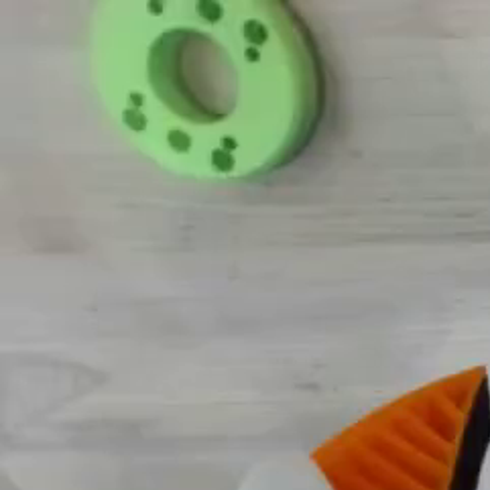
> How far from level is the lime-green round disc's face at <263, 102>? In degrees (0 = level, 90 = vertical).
0°
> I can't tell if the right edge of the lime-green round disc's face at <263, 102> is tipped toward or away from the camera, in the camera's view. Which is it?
toward
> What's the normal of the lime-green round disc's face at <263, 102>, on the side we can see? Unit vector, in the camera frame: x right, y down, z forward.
x=-0.48, y=0.27, z=-0.83
